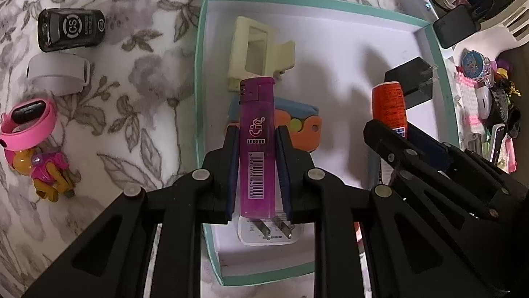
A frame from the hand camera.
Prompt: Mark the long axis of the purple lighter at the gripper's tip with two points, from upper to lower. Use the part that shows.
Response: x=257, y=77 and x=257, y=218

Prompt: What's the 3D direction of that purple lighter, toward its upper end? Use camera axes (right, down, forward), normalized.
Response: (0.00, -1.00, 0.00)

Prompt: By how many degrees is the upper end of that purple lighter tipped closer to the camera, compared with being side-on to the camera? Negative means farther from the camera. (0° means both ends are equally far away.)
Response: 0

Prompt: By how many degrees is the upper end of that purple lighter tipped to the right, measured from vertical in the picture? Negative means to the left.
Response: 0

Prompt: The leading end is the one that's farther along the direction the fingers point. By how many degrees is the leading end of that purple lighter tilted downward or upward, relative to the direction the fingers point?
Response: 56 degrees up

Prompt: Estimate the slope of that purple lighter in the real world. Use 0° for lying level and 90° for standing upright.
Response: 0 degrees

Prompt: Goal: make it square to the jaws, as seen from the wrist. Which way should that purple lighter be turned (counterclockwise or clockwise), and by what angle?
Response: 0 degrees

